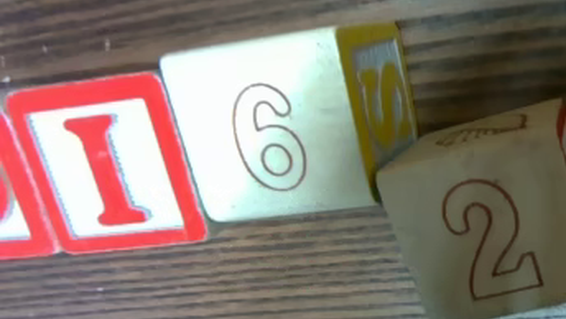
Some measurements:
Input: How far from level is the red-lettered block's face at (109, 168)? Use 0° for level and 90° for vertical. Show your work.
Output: Normal (right, down, forward): (-0.49, 0.25, -0.83)
Up: (-0.49, 0.26, -0.83)
Result: 1°
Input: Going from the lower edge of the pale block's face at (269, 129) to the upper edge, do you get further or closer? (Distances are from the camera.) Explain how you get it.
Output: Normal (right, down, forward): (-0.47, 0.25, -0.85)
Result: closer
